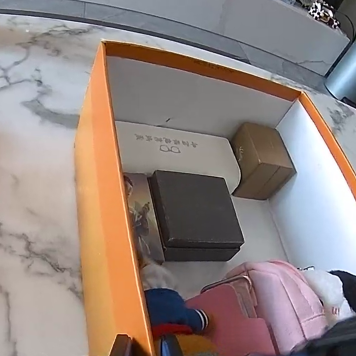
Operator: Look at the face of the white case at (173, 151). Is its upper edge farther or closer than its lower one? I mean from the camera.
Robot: farther
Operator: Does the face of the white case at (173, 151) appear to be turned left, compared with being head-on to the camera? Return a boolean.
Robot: false
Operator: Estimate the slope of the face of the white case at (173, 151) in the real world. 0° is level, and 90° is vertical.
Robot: 7°
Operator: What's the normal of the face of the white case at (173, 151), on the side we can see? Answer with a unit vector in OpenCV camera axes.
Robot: (0.40, -0.55, -0.74)
